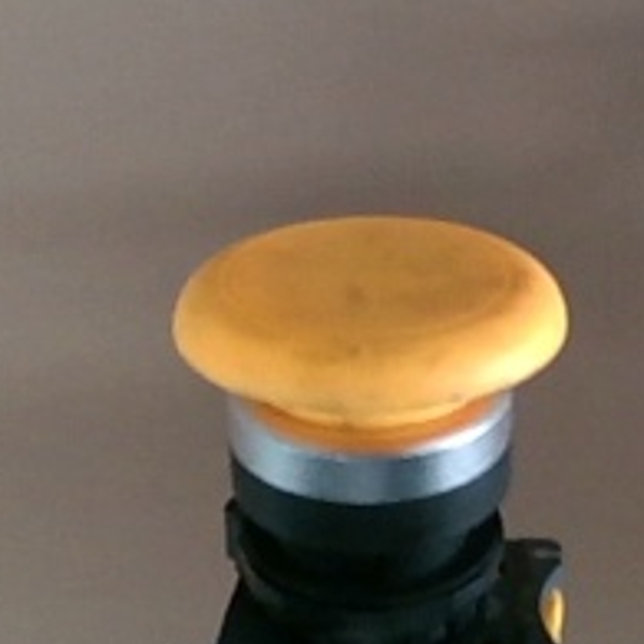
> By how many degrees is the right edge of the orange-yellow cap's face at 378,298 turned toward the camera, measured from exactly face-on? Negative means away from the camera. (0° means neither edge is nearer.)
2
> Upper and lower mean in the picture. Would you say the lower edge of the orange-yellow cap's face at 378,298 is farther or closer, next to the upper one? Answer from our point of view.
closer
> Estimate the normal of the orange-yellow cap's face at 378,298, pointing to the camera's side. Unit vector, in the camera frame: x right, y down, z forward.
(-0.04, -0.85, -0.52)
